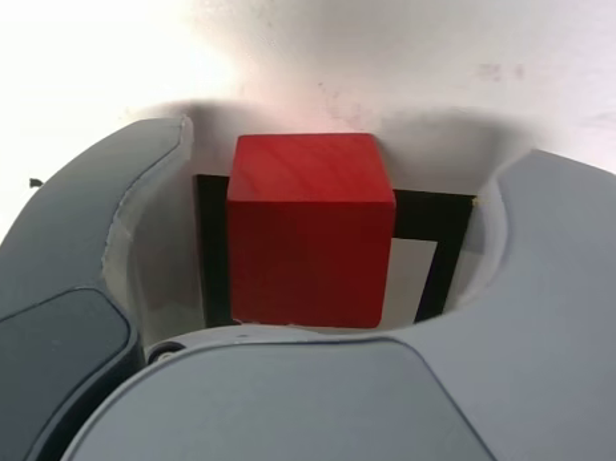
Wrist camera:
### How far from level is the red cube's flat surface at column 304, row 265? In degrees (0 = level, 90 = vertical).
4°.

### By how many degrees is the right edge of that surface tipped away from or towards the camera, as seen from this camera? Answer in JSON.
{"direction": "away", "degrees": 4}

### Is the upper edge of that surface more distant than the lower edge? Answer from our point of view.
No.

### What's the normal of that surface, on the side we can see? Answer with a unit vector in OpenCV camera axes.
x=0.07, y=0.51, z=-0.86

